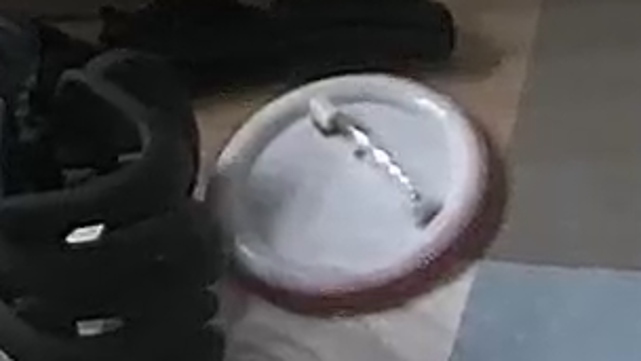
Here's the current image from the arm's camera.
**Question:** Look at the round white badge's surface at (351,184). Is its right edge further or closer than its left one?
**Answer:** Closer

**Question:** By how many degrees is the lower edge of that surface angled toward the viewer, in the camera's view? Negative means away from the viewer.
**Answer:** 31

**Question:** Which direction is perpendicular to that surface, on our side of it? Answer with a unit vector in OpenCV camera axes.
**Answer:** [-0.27, -0.50, -0.82]

